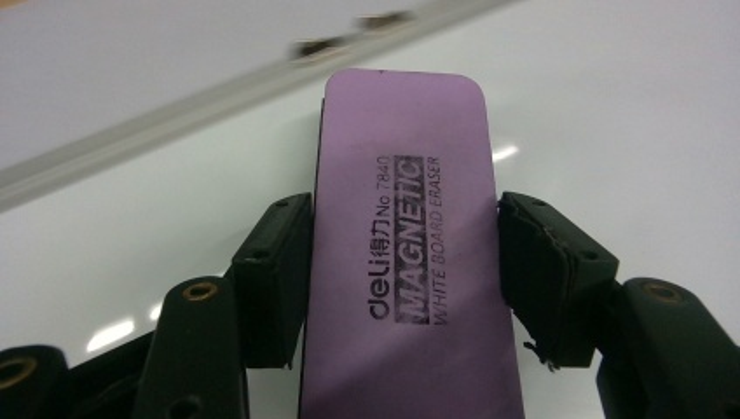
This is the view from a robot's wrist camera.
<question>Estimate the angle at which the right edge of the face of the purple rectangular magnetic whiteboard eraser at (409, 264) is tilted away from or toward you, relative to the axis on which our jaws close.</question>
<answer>3° away</answer>
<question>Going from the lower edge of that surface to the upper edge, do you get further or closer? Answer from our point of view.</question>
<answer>Further</answer>
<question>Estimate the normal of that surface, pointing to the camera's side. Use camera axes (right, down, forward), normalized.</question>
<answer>x=0.05, y=-0.40, z=-0.91</answer>
